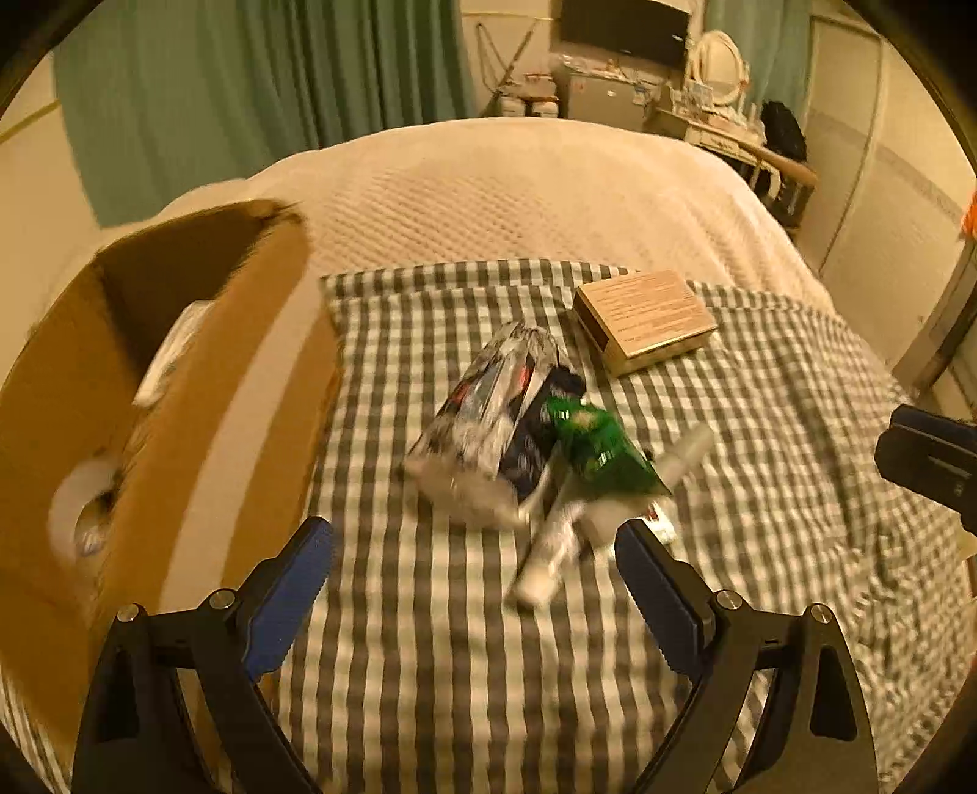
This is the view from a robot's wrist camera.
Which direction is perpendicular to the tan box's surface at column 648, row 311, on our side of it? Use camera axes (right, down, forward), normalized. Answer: [0.00, -0.45, -0.89]
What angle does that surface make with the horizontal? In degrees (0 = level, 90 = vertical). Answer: 11°
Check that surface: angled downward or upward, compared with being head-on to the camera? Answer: up
